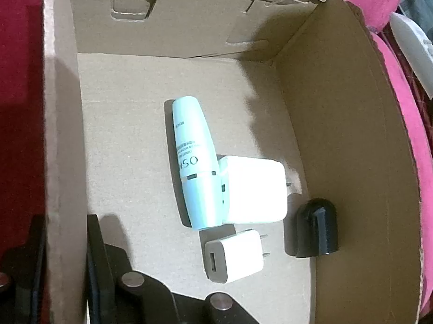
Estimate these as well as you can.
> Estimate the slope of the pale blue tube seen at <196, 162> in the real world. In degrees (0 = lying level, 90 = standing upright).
2 degrees
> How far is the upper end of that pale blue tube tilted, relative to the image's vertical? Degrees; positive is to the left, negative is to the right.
11
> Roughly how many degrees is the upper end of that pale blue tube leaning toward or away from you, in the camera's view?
16 degrees away
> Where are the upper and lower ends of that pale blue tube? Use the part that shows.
<181, 97> and <207, 228>
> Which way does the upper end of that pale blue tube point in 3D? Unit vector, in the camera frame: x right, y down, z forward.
x=-0.22, y=-0.95, z=0.24
